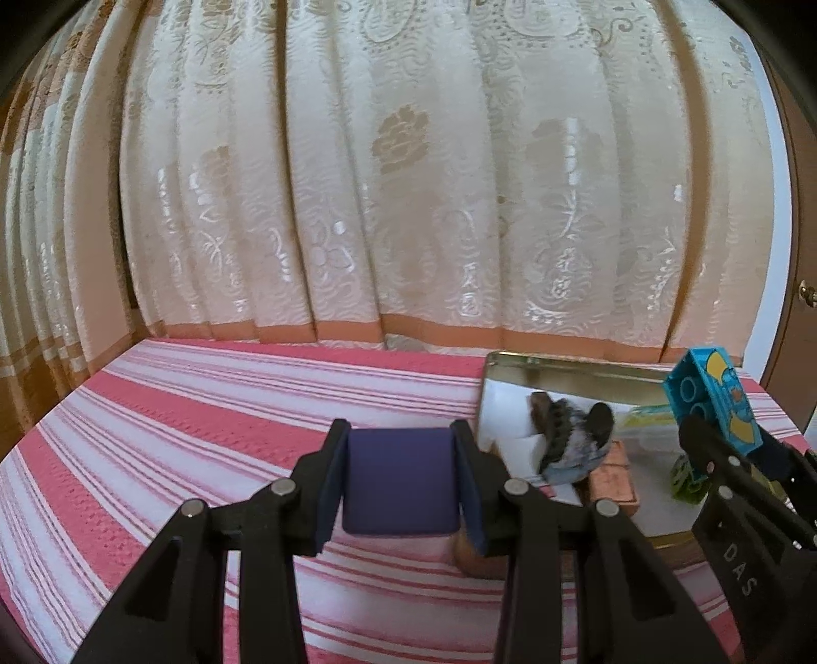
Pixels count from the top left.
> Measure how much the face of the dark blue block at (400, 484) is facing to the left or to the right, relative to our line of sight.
3° to the left.
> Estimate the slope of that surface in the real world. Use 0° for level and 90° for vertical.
32°.
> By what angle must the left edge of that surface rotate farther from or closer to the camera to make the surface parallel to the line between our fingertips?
Turn it 4° closer to the camera.
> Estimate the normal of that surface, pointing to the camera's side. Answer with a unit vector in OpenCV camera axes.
[-0.03, -0.56, -0.83]
